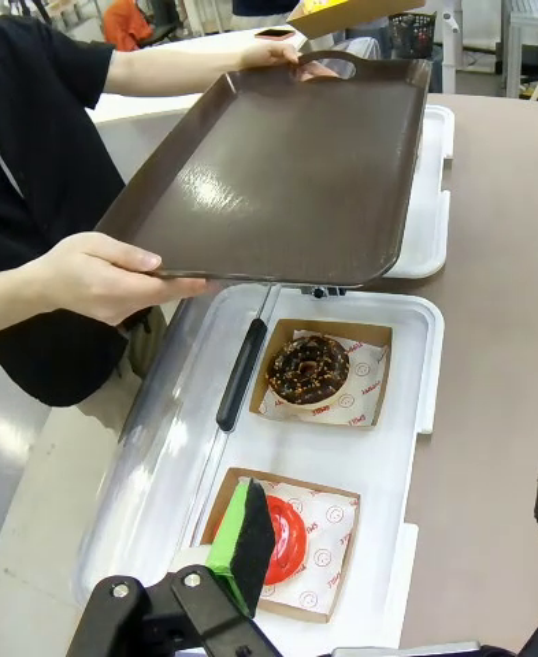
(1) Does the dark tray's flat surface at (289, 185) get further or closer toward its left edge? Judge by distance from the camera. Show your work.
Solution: Normal (right, down, forward): [-0.28, -0.58, -0.76]
Result: Further.
